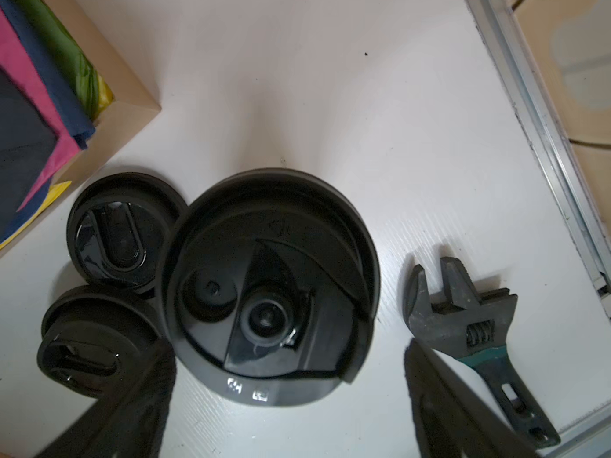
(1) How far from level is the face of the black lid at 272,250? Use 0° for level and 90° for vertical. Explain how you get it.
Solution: Normal (right, down, forward): x=0.02, y=0.26, z=-0.96
Up: x=0.09, y=0.27, z=-0.96
Result: 4 deg.
